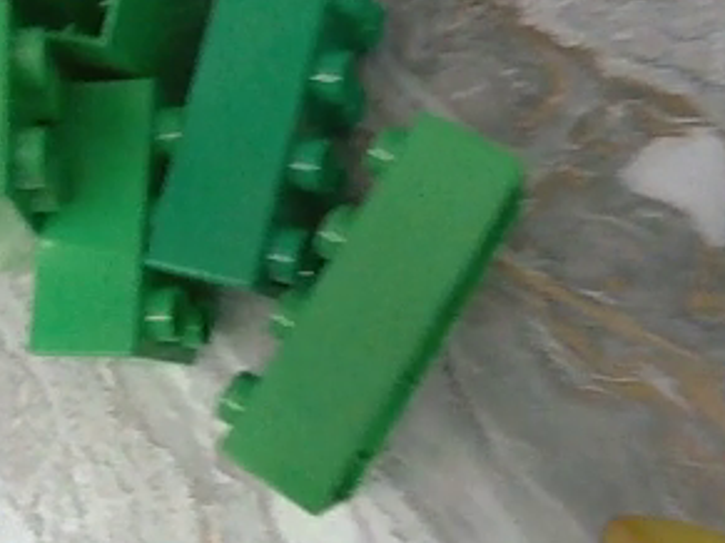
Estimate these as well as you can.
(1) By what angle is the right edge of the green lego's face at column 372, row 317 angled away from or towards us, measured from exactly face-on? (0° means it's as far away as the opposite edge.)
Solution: 6° towards us
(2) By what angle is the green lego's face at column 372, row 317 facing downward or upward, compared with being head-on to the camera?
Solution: 3° upward
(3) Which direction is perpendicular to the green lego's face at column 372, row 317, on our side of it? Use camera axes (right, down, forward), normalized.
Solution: (-0.11, -0.10, -0.99)
